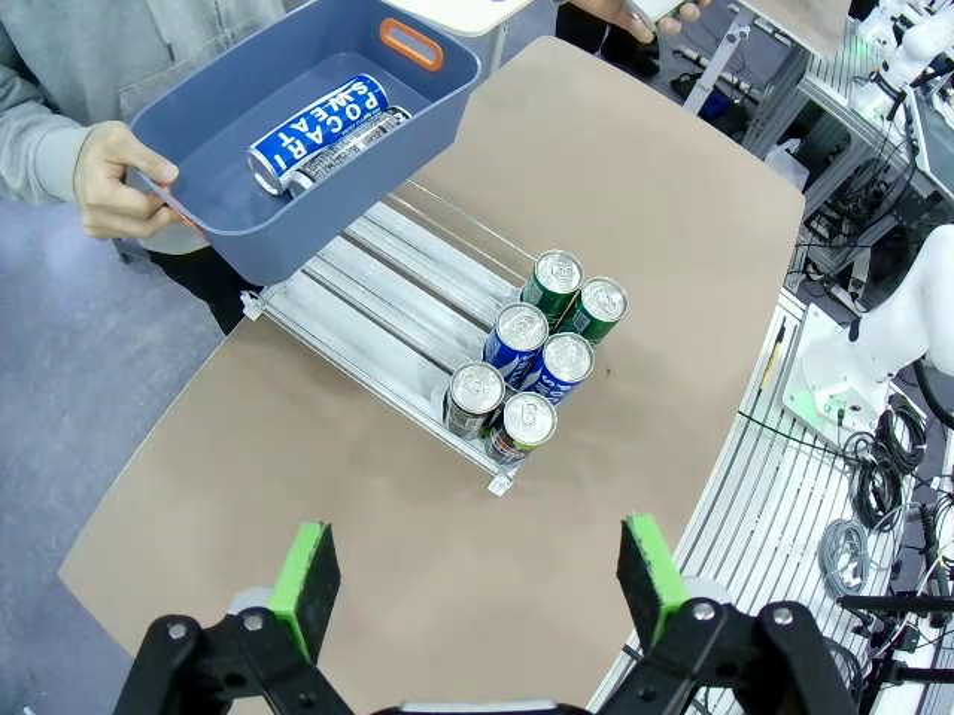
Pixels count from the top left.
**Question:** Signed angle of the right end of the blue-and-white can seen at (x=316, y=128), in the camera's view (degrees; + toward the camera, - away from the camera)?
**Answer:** -24

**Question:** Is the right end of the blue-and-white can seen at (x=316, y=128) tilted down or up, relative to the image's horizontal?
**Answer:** up

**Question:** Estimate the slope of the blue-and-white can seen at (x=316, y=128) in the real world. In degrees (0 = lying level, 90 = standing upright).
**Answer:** 1 deg

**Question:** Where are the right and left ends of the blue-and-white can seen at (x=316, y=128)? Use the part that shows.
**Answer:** (x=381, y=85) and (x=252, y=174)

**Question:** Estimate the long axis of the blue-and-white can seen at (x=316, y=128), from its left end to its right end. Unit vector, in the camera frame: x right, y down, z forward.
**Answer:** [0.64, -0.68, 0.35]

